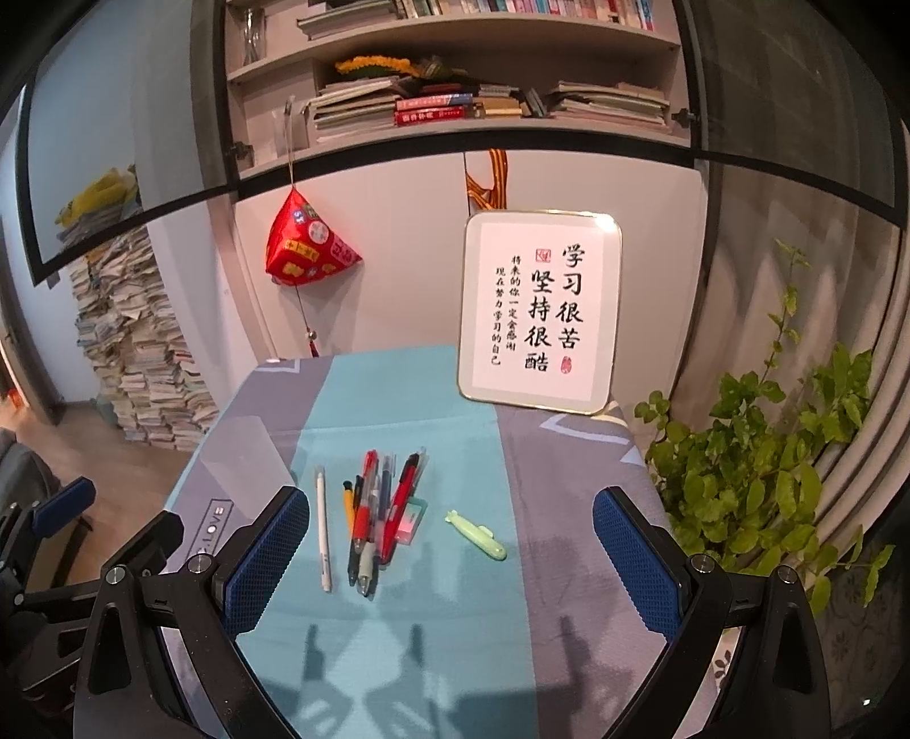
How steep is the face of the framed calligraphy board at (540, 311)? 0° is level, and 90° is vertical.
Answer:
65°.
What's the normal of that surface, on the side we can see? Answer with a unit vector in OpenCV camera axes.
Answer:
[-0.32, 0.14, -0.94]
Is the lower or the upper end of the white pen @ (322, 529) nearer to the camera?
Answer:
Lower.
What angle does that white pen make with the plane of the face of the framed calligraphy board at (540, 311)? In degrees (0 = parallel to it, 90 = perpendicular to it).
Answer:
48°.
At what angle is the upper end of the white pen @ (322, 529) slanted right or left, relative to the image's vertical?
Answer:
3° left.
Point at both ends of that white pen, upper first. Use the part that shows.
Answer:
(320, 466) and (327, 592)
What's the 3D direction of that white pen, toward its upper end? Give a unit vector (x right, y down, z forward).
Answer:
[-0.28, -0.51, 0.81]
